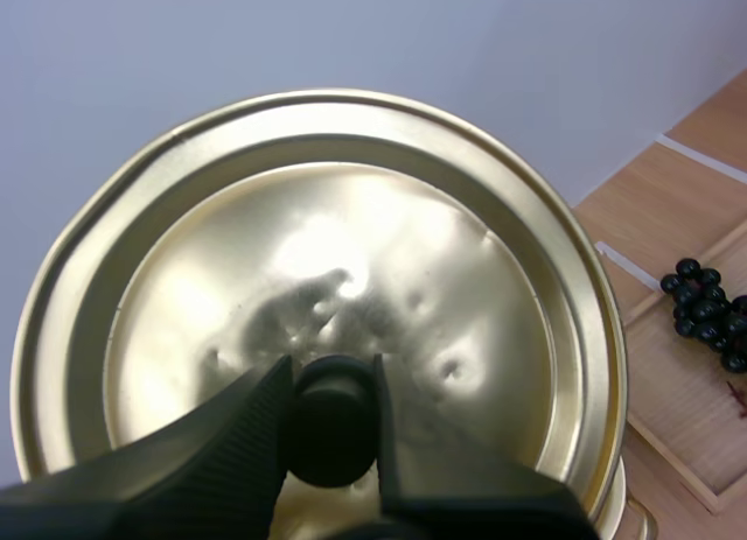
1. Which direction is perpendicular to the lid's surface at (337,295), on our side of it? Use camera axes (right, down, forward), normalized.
[0.02, -0.04, -1.00]
